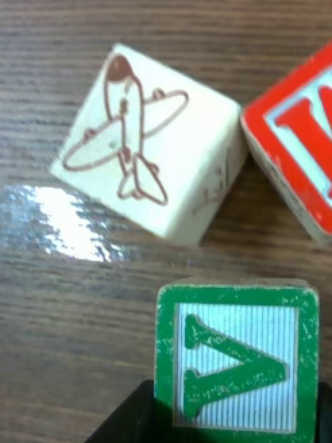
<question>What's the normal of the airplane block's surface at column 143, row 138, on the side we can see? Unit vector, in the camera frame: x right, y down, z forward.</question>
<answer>x=-0.29, y=-0.09, z=-0.95</answer>
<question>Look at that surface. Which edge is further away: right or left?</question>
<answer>left</answer>
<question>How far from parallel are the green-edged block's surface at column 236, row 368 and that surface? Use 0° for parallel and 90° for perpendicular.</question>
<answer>1°</answer>
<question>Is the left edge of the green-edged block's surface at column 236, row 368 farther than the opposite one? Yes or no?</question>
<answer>yes</answer>
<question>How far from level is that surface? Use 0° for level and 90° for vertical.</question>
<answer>1°</answer>
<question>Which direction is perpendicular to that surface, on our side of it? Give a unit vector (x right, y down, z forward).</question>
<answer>x=-0.29, y=-0.11, z=-0.95</answer>
